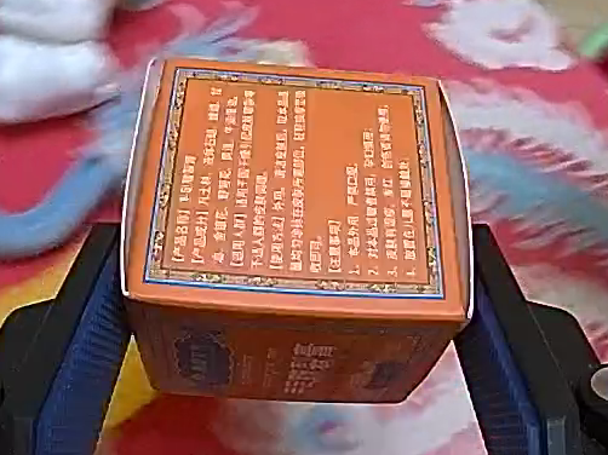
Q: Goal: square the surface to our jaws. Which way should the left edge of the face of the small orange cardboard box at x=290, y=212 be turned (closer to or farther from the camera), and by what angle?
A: Turn it farther from the camera by 4°
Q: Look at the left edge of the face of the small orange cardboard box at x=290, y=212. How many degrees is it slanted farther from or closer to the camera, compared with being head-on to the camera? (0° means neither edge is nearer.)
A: Closer to the camera by 5°
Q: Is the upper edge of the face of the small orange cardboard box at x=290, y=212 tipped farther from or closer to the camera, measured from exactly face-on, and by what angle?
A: Farther from the camera by 29°
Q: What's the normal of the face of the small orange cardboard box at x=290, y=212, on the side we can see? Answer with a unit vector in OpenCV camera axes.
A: x=0.10, y=-0.46, z=-0.88
